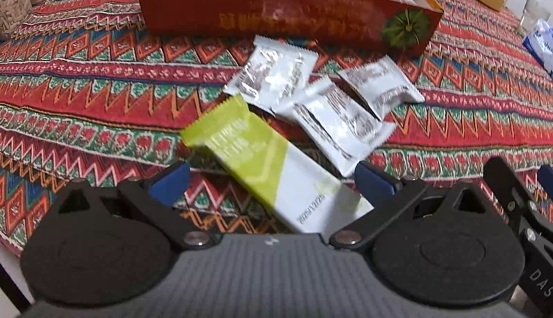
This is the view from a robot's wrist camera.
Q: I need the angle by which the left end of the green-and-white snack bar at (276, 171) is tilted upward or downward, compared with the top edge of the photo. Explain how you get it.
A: Ends: left (202, 106); right (354, 232)
Result: upward by 40°
